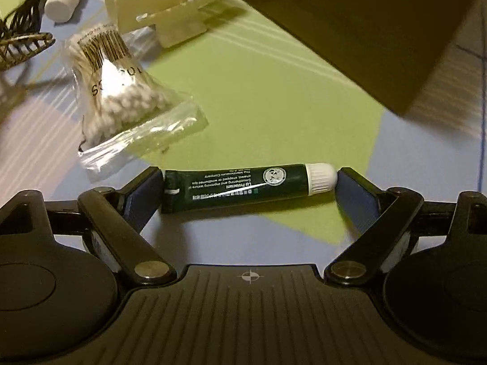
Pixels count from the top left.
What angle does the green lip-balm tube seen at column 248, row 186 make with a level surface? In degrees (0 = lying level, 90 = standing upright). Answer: 3 deg
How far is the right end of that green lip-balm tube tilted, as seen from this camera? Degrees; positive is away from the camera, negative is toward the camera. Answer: -1
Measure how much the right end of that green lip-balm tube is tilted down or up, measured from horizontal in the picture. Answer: 7 deg up
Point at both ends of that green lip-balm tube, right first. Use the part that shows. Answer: column 337, row 174 and column 159, row 194
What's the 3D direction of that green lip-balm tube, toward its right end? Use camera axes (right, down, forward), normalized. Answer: x=0.99, y=-0.11, z=-0.03
